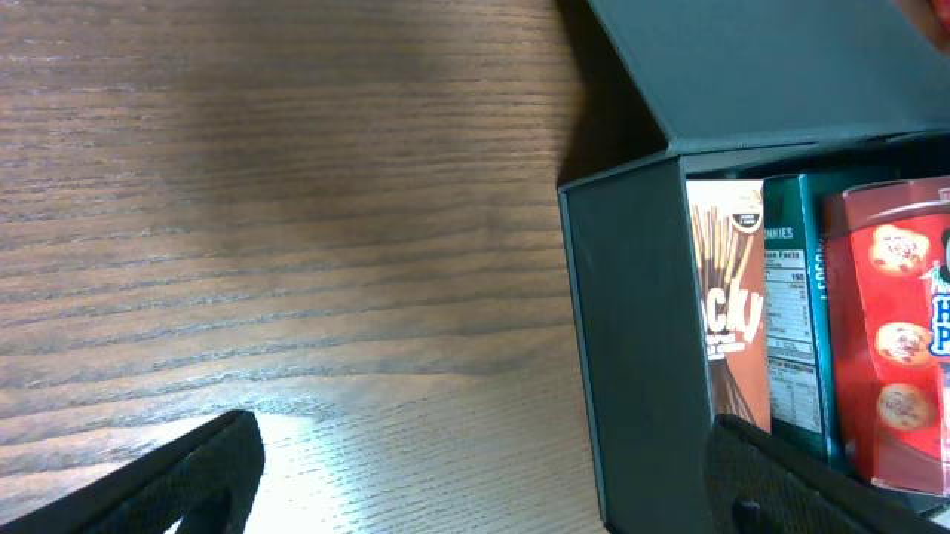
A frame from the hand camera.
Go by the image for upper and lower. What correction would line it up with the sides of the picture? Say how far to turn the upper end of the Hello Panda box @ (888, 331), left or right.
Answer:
Turn it right by 2 deg
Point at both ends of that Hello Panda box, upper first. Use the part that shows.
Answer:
(882, 183) and (895, 488)
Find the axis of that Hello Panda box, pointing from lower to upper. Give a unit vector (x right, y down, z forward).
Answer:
(-0.06, -1.00, -0.02)
